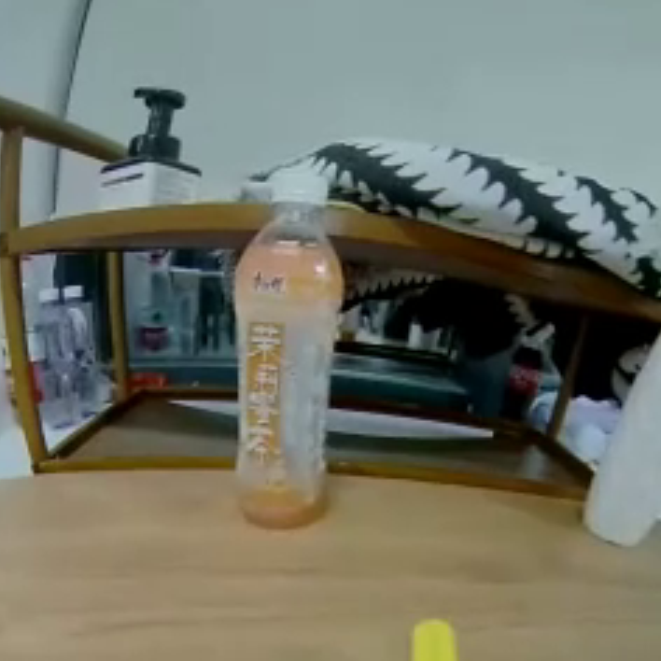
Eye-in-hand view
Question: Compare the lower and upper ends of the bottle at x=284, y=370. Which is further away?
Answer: lower

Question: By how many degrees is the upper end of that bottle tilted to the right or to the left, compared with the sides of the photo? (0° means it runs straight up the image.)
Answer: 4° right

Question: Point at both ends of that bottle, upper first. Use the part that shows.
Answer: x=302, y=204 and x=280, y=525

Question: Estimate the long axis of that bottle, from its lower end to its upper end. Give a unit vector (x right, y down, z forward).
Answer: (0.12, -0.99, -0.08)

